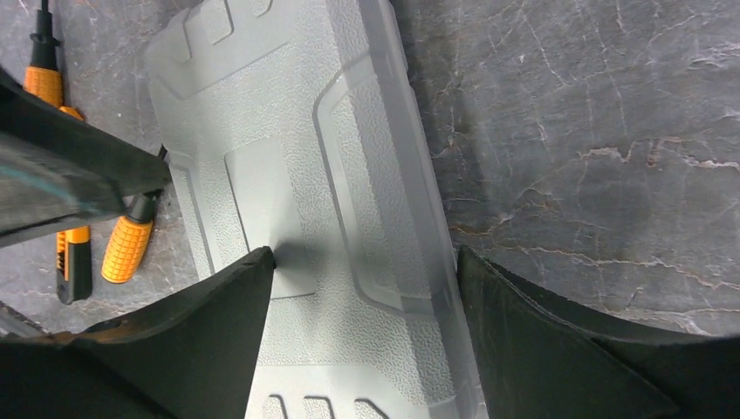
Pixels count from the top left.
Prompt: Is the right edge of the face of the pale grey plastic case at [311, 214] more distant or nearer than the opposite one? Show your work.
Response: Normal (right, down, forward): [-0.45, 0.13, -0.88]
Result: Nearer

